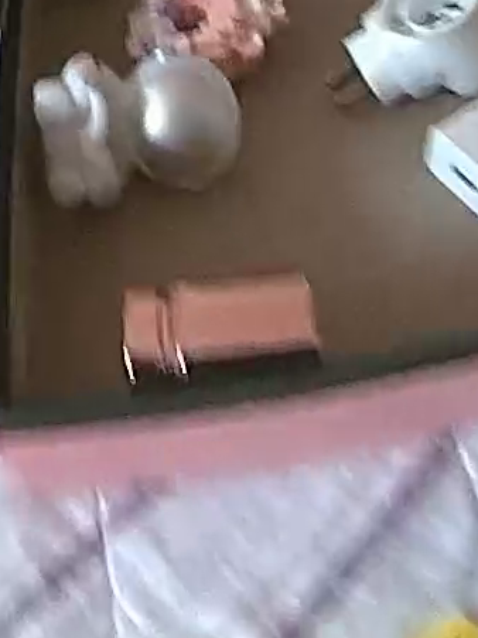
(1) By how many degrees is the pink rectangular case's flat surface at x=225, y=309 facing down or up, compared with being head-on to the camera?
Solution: Up by 41 degrees
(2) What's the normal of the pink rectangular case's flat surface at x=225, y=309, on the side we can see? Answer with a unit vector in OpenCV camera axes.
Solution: (-0.09, -0.65, -0.75)
